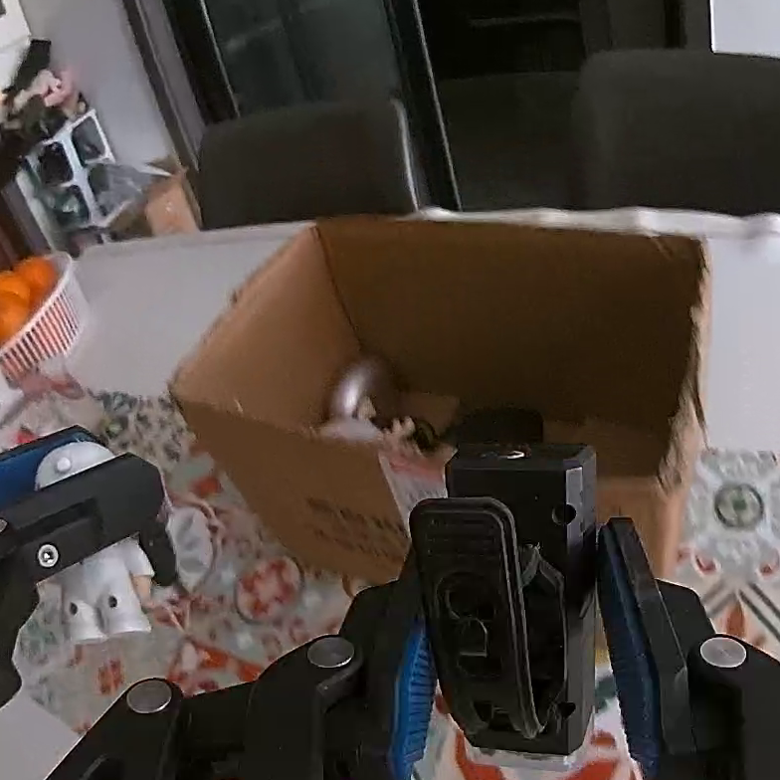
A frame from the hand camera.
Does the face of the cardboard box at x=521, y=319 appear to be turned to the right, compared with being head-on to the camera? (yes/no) No.
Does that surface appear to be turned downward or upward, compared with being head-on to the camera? Down.
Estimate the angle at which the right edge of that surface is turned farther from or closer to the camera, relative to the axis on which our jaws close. Closer by 19°.
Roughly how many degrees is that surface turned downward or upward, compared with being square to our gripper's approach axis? Down by 31°.
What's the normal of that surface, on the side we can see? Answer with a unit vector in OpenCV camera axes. x=-0.47, y=0.68, z=-0.56
